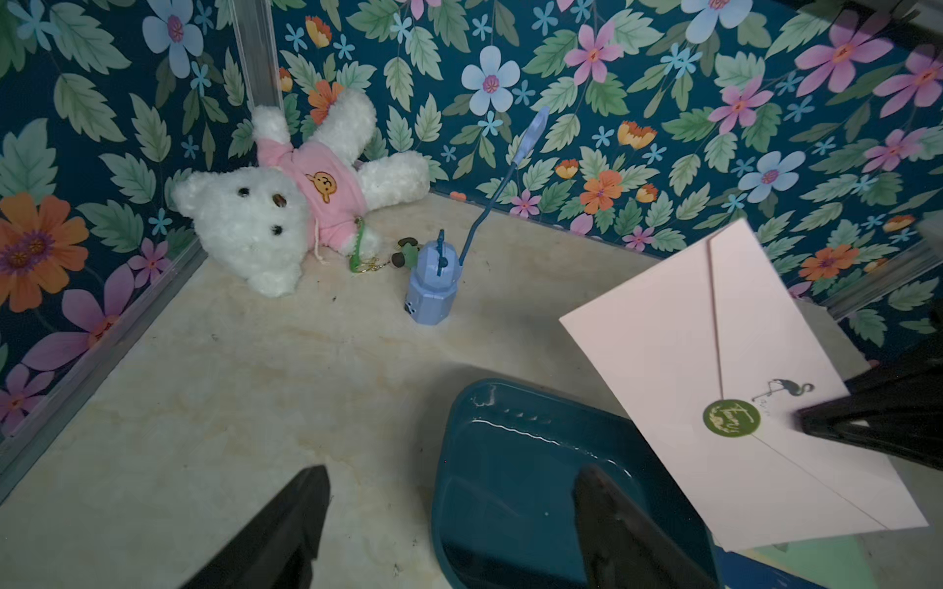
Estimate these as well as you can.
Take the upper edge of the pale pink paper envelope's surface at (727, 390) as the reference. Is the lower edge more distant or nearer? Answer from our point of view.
More distant.
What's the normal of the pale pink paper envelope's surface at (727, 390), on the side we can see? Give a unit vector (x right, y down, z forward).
(-0.26, 0.47, -0.84)
